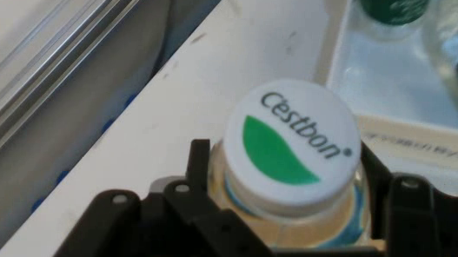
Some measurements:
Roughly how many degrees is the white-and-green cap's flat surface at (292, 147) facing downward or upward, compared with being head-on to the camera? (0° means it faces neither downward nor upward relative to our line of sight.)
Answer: upward by 30°
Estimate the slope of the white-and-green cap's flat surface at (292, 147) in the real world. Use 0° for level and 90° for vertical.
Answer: 12°
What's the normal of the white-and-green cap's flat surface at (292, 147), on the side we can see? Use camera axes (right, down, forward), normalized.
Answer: x=-0.11, y=-0.53, z=-0.84
